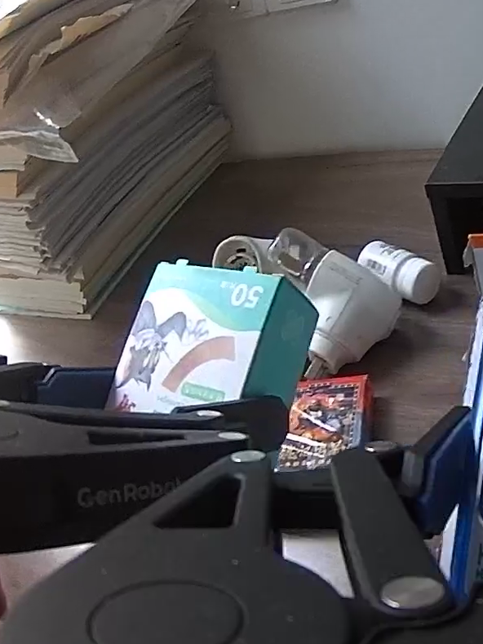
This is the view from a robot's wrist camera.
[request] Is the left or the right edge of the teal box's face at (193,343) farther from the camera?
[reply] left
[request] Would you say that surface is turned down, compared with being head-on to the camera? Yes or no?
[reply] no
